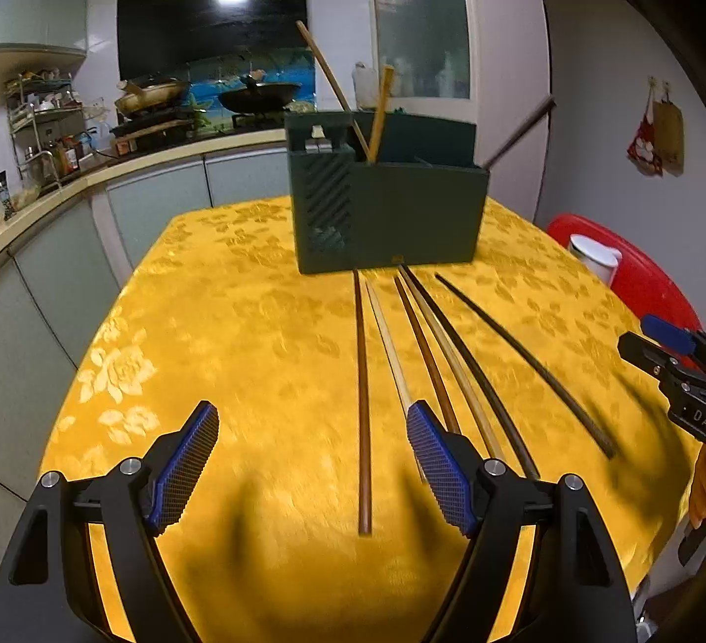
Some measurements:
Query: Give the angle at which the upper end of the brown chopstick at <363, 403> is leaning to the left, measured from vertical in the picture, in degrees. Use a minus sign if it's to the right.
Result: 2
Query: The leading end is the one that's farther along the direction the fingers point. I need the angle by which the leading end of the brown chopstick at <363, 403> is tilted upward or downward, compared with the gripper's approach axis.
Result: 26 degrees upward.
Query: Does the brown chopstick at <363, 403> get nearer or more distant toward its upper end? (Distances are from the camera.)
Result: More distant.
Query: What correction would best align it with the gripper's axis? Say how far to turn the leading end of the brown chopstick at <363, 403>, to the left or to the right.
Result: Turn it 6 degrees to the left.
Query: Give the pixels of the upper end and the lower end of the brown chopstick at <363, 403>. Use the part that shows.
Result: <355, 269> and <364, 535>
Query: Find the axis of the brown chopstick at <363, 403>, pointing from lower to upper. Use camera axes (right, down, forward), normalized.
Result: x=-0.03, y=-0.64, z=0.77
